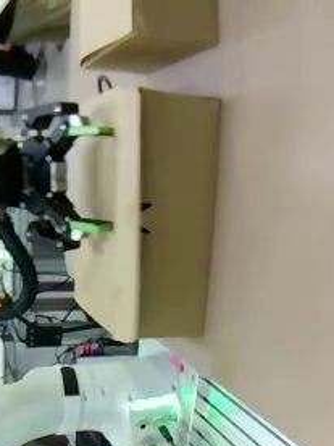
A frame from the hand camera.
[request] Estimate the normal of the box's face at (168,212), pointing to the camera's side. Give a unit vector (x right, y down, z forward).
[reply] [0.44, 0.11, -0.89]
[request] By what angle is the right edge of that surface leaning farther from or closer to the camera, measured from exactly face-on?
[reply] farther by 26°
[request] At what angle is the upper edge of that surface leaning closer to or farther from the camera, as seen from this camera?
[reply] closer by 6°
